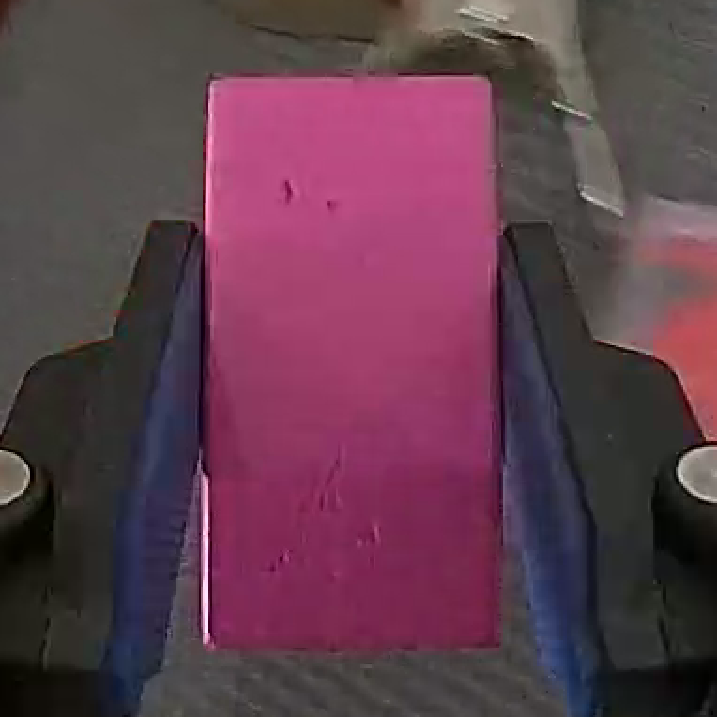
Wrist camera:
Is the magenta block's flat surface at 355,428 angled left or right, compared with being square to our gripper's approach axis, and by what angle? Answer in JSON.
{"direction": "left", "degrees": 3}
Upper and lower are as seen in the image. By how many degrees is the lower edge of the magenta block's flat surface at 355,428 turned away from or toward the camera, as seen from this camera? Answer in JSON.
{"direction": "away", "degrees": 3}
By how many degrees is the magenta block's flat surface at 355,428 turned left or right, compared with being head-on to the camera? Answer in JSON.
{"direction": "left", "degrees": 2}
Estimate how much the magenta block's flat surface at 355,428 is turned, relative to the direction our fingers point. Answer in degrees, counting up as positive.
35
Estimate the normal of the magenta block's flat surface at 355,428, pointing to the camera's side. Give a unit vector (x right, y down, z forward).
[-0.03, 0.00, -1.00]
